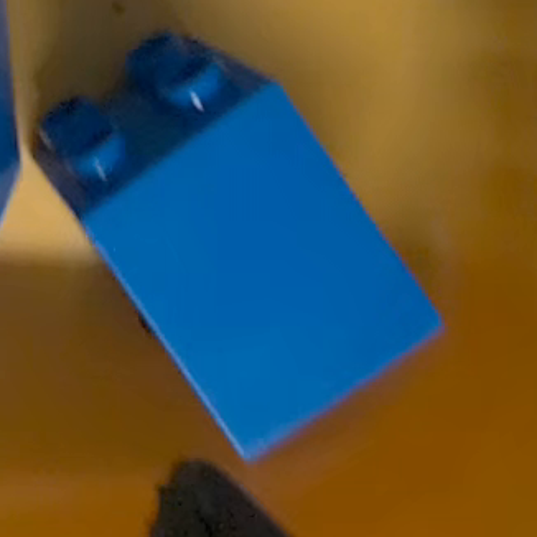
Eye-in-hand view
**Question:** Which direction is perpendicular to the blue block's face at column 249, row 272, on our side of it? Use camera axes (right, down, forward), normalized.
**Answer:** x=0.34, y=0.34, z=-0.88

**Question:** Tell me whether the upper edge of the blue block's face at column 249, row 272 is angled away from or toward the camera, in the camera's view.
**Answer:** Toward.

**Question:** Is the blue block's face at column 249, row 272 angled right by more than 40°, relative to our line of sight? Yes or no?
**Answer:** No.

